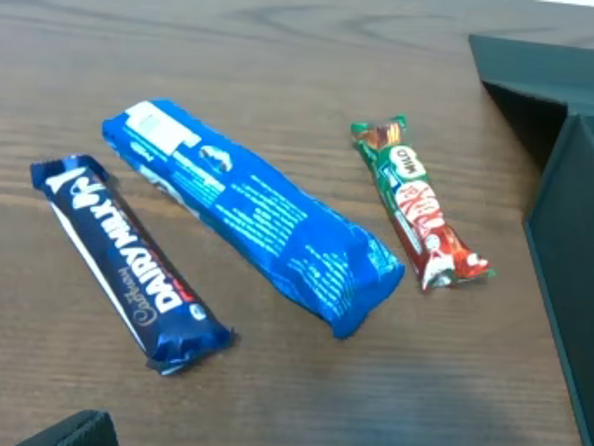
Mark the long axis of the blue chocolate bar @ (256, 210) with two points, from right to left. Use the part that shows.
(382, 304) and (117, 107)
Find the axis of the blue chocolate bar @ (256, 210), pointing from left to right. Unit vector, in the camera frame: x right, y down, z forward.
x=0.74, y=0.54, z=-0.40
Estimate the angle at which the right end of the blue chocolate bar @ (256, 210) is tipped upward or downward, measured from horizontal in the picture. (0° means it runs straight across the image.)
down by 37 degrees
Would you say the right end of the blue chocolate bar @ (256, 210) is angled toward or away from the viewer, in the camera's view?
toward
